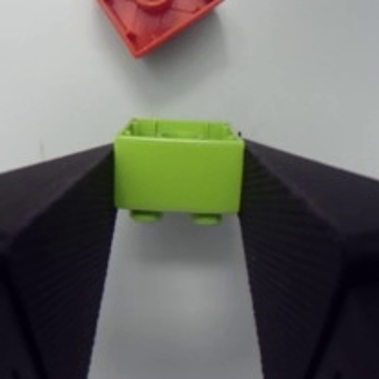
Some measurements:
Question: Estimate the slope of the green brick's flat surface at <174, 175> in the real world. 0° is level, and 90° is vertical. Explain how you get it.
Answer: Normal (right, down, forward): x=0.01, y=0.35, z=-0.94
Up: x=0.04, y=0.31, z=-0.95
Result: 3°.

